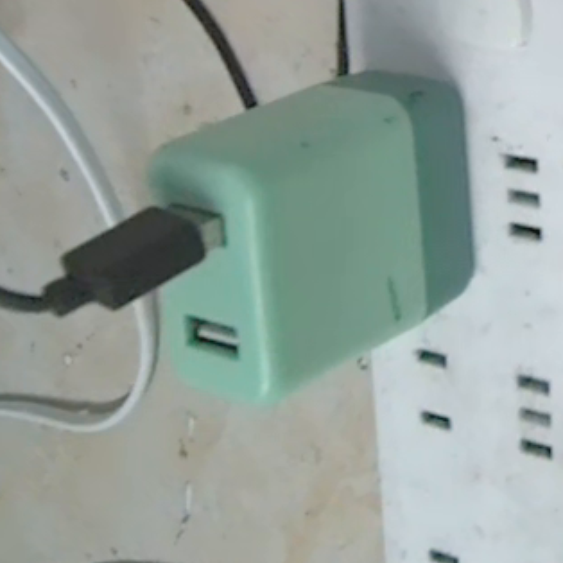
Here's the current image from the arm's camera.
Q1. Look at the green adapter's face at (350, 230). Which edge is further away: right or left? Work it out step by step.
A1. Normal (right, down, forward): (0.58, 0.26, -0.77)
Result: right

